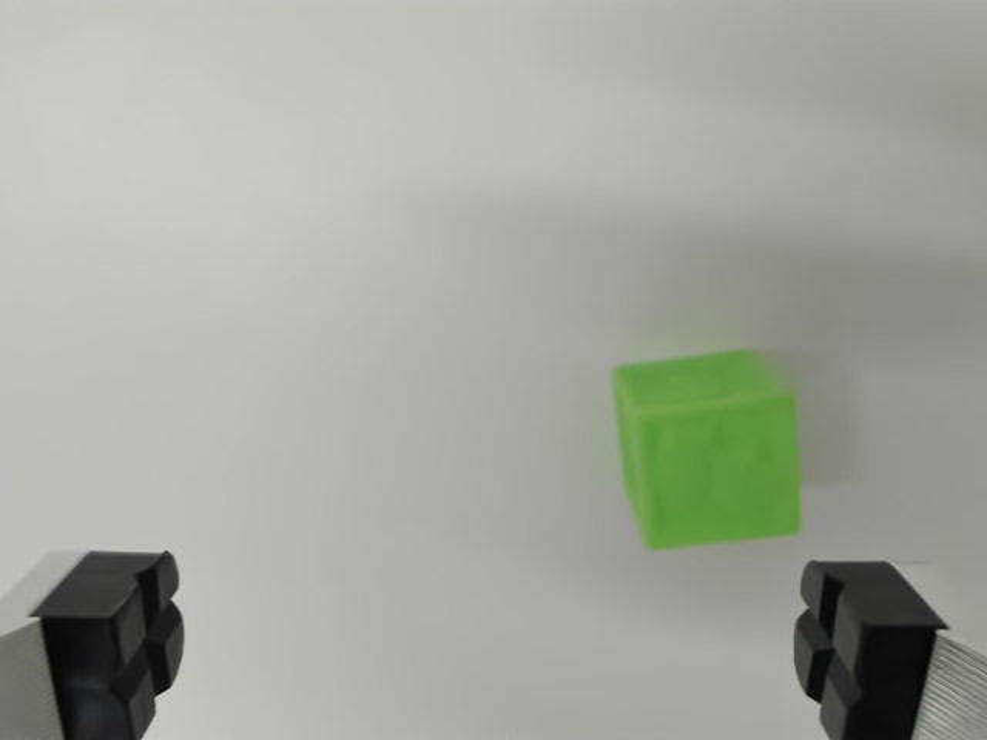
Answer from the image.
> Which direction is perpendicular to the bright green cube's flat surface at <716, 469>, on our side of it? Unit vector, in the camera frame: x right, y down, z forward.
x=-0.07, y=0.22, z=-0.97
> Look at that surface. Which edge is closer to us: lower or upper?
The upper edge.
